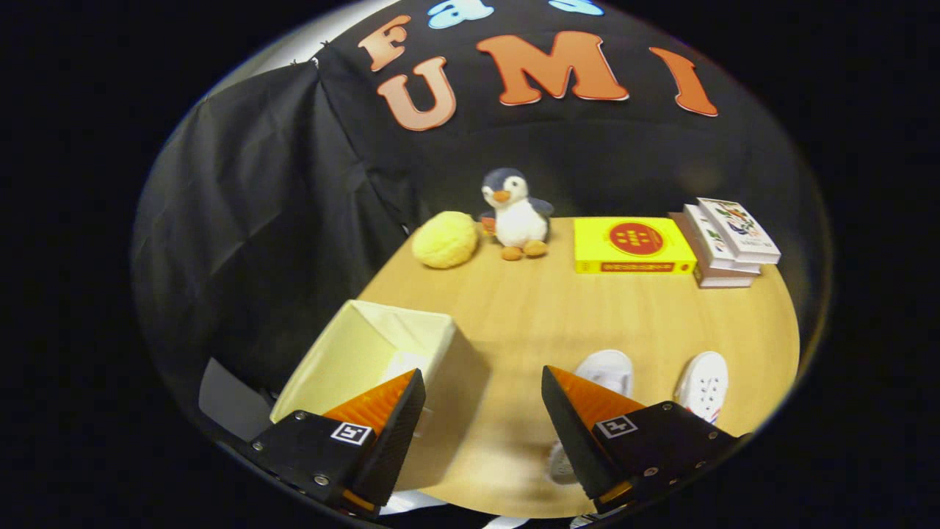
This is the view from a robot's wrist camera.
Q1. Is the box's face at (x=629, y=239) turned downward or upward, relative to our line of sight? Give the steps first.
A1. Normal (right, down, forward): x=-0.31, y=-0.73, z=-0.61
Result: Upward

